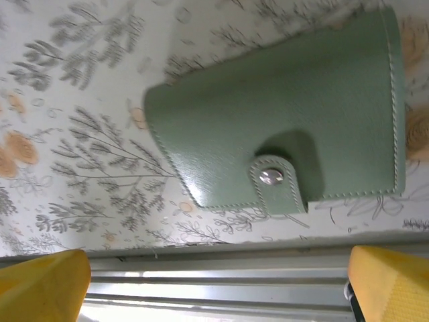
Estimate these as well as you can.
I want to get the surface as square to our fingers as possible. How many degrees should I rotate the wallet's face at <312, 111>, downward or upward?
turn it upward by 7°
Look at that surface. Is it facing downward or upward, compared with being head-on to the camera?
downward
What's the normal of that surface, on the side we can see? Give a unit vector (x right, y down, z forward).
[-0.26, 0.52, -0.81]
